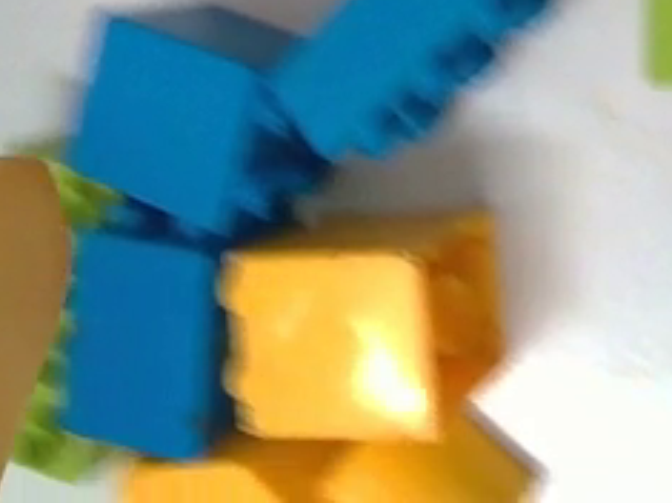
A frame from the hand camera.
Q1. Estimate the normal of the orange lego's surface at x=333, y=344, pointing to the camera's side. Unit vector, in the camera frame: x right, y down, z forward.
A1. [-0.51, 0.25, -0.82]

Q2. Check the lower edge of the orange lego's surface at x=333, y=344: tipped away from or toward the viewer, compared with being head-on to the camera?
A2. away

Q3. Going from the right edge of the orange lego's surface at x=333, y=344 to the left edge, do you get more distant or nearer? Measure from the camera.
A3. more distant

